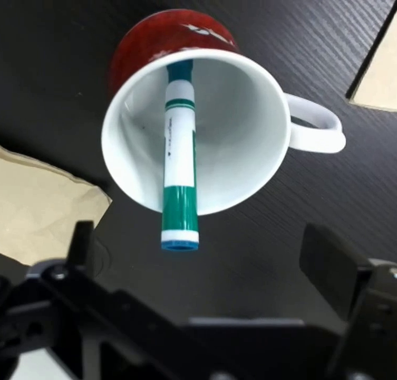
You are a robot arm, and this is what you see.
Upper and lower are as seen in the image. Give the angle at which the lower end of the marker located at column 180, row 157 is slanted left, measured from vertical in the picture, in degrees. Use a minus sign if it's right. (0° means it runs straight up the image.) 1
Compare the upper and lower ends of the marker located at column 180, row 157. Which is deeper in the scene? upper
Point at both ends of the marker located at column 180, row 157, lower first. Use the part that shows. column 179, row 251 and column 181, row 60
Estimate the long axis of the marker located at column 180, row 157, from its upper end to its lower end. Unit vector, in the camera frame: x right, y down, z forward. [0.01, 0.94, -0.35]
